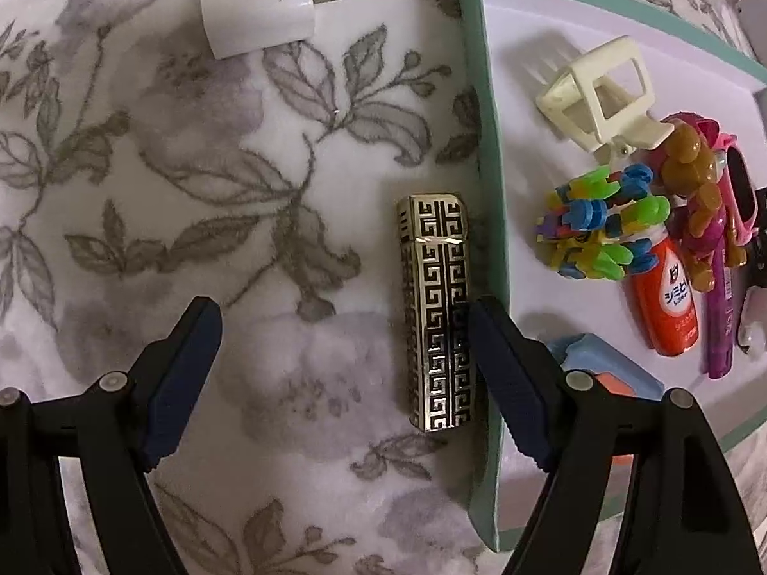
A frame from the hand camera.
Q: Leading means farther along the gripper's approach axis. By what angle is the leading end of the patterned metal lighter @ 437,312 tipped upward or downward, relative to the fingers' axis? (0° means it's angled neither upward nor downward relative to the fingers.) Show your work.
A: Ends: upper 429,193; lower 439,430
Axis, lower to upper (right, down, forward): (-0.05, -1.00, 0.01)
Fingers: (-0.10, -0.46, 0.88)
Result: 62 degrees upward.
